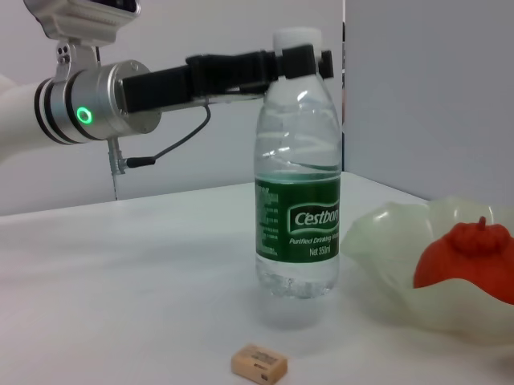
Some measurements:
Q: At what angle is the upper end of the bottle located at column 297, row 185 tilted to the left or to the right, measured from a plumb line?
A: Right by 2°
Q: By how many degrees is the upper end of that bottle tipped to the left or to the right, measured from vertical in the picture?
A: Right by 1°
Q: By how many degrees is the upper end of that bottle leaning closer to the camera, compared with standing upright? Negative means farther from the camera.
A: -4
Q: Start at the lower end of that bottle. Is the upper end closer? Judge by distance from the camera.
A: Yes
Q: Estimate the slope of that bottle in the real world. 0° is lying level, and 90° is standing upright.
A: 86°
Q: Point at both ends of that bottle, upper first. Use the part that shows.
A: column 299, row 73 and column 295, row 297
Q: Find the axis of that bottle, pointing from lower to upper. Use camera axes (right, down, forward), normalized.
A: [0.00, -0.98, -0.20]
